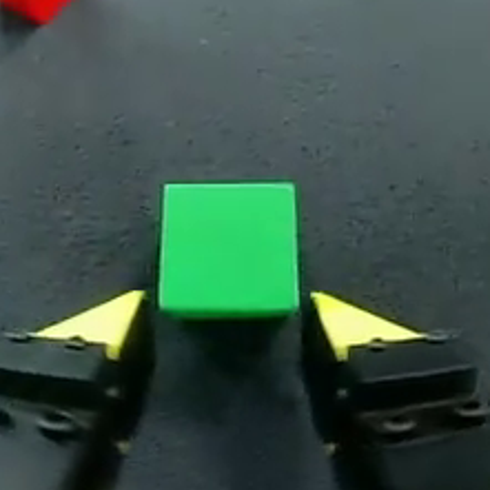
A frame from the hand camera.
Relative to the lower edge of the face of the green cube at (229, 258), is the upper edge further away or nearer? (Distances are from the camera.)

Further away

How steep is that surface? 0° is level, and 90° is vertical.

1 degree

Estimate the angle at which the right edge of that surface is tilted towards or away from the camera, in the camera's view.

3 degrees towards the camera

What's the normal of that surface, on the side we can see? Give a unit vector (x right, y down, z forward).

x=-0.02, y=-0.20, z=-0.98

